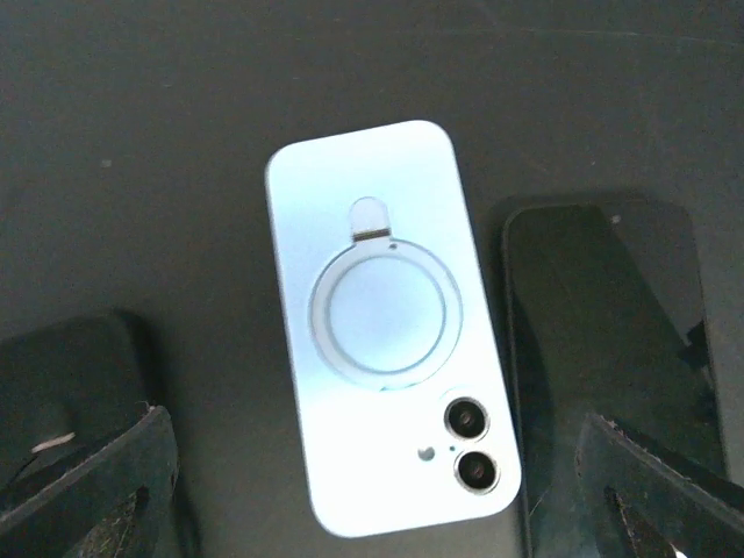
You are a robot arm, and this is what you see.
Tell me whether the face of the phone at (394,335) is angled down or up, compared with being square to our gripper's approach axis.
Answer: Up.
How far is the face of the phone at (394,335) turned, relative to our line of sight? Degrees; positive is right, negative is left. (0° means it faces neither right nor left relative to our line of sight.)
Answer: 0
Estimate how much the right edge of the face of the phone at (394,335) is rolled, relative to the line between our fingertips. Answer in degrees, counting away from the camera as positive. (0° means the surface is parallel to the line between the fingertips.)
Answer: -2
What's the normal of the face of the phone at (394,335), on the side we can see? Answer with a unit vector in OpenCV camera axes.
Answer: (-0.06, -0.16, -0.99)
